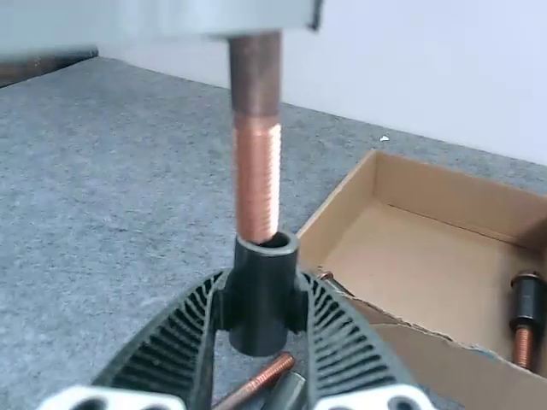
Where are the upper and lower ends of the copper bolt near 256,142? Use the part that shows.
254,31 and 258,243
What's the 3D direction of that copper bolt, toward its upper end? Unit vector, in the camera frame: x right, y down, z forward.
(0.01, -0.82, -0.57)
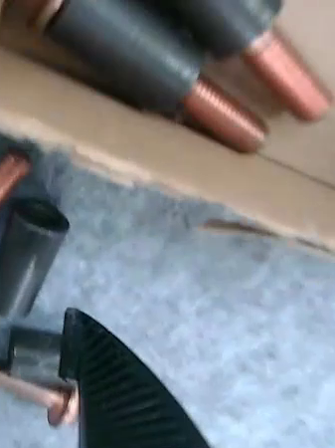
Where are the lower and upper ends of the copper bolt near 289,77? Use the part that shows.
321,118 and 257,37
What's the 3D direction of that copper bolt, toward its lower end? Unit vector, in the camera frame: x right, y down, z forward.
(0.61, 0.54, 0.59)
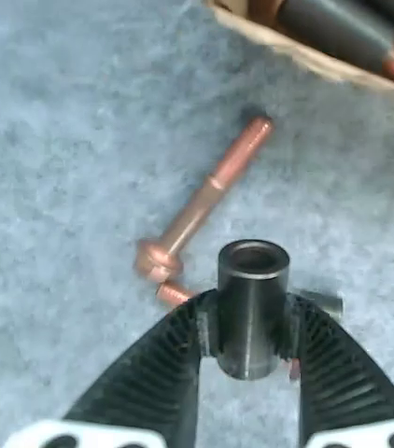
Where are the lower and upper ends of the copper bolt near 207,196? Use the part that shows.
145,277 and 267,118
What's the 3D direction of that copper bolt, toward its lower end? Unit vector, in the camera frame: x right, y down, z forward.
(-0.58, 0.76, 0.30)
